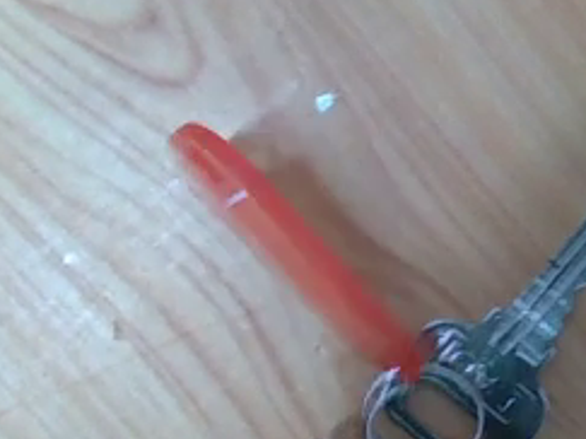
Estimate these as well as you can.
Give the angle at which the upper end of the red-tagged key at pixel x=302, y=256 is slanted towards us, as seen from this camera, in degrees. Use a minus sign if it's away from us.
-5
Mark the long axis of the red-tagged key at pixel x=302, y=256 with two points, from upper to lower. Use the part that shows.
x=181, y=127 and x=416, y=379
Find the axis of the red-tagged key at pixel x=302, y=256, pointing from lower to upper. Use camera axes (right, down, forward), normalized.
(-0.67, -0.73, 0.11)
